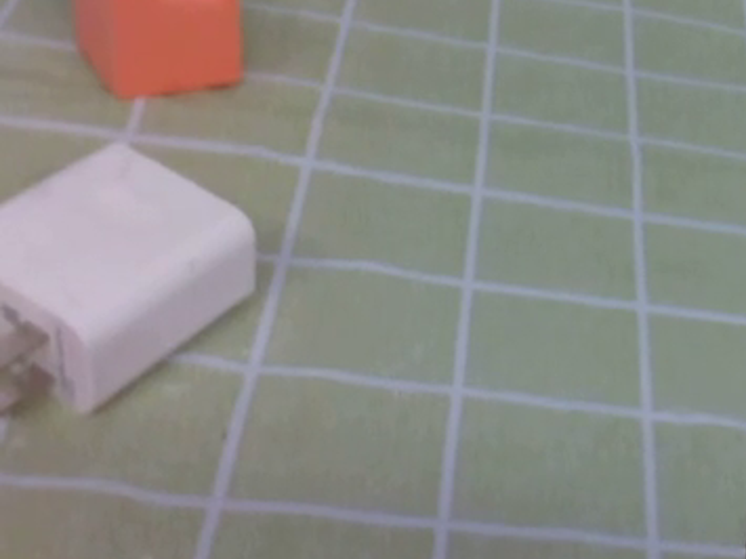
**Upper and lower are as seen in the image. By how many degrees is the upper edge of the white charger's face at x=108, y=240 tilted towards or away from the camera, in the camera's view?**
Away by 46°.

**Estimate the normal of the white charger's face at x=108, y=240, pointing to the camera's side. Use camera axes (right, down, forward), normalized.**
x=0.12, y=-0.70, z=-0.70

